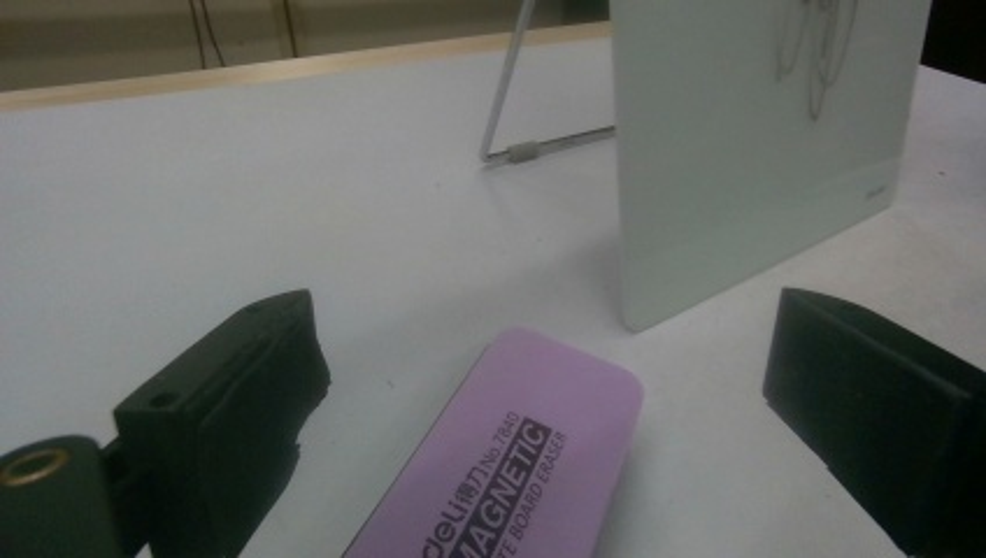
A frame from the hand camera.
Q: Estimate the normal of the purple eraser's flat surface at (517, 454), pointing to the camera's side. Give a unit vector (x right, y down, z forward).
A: x=0.08, y=-0.76, z=-0.65
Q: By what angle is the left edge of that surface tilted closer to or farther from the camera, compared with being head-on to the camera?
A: 7 degrees closer
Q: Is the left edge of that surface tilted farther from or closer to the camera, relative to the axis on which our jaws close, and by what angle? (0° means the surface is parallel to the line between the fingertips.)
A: 4 degrees closer
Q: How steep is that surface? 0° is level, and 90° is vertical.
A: 2 degrees
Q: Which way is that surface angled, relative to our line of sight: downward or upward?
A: Up
